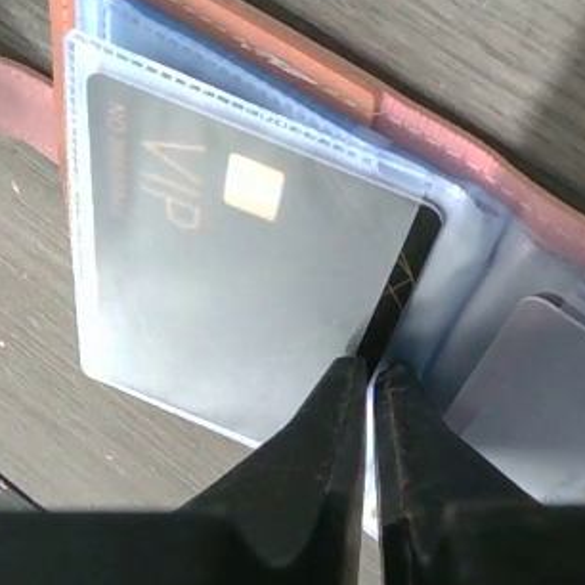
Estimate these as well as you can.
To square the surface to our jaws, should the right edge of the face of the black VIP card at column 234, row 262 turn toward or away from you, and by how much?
turn it away from me by 18 degrees
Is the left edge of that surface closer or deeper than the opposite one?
deeper
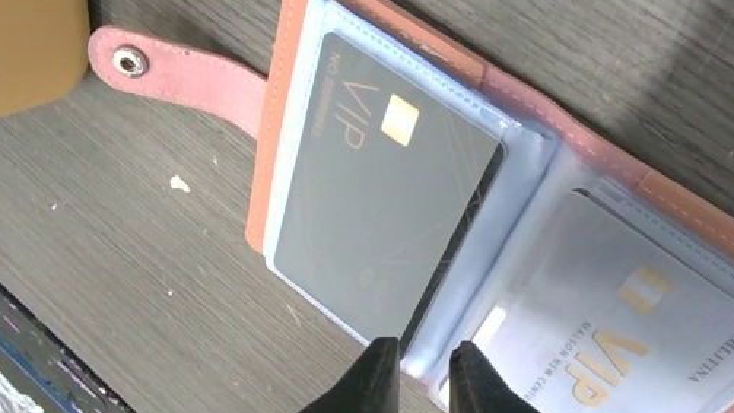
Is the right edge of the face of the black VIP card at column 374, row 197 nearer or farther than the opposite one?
nearer
